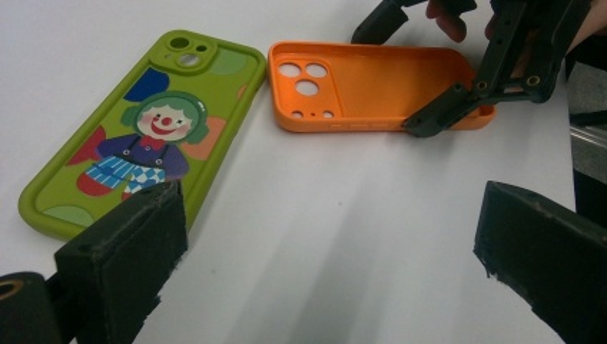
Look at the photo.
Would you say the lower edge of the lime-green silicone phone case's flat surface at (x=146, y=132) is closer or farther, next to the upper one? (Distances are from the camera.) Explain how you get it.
Normal (right, down, forward): x=0.12, y=-0.53, z=-0.84
Result: Closer.

